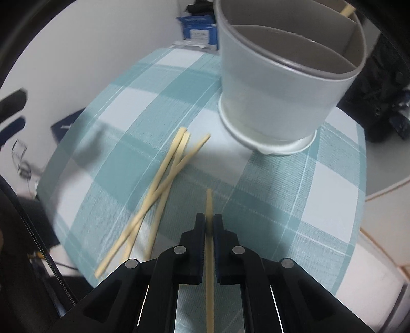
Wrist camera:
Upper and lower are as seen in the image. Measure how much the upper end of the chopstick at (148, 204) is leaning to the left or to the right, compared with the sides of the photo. 39° right
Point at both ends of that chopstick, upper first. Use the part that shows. (209, 134) and (95, 277)
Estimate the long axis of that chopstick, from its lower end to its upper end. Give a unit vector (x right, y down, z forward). (0.61, -0.73, 0.30)
